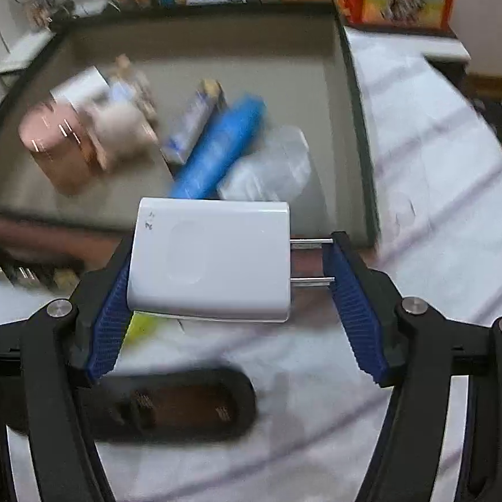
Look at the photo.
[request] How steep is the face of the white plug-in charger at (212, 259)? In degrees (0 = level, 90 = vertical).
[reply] 12°
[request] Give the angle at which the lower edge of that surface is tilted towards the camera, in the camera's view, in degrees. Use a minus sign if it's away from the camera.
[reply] 16
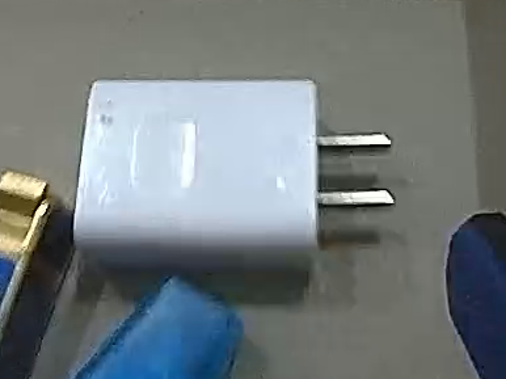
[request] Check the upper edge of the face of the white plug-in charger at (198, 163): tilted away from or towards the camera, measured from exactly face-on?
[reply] away
